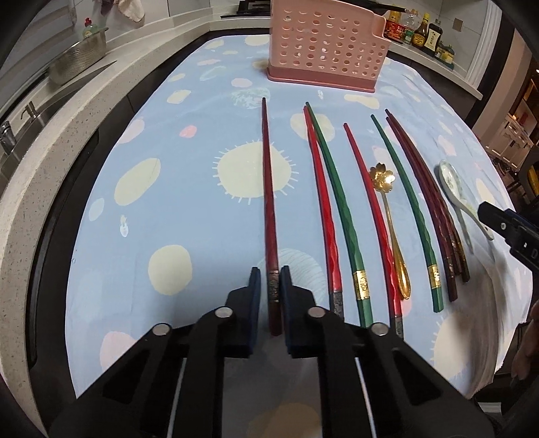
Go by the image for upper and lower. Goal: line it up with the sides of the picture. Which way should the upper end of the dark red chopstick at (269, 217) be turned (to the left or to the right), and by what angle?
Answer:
Turn it right by 3°.
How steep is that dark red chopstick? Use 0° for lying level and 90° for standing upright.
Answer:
0°.
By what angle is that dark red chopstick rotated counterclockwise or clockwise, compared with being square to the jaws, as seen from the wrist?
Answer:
CCW by 3°.
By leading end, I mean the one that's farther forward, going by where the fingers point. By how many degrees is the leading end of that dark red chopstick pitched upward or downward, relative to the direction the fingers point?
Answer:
Up by 47°.
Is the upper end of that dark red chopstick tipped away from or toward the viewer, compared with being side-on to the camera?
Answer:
Away.
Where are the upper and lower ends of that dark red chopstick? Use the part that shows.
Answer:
(263, 97) and (275, 336)
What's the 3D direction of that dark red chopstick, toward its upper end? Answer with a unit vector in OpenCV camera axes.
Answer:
(-0.04, -0.88, 0.47)
